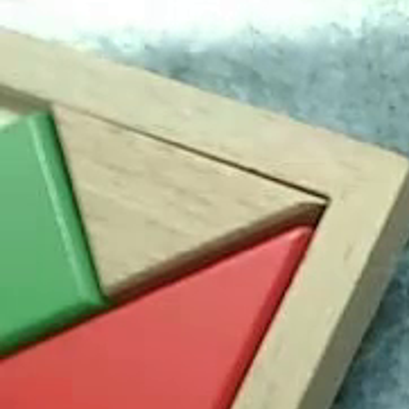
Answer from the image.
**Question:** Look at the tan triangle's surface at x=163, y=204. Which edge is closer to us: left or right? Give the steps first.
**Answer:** Normal (right, down, forward): (-0.48, -0.37, -0.79)
Result: Right.

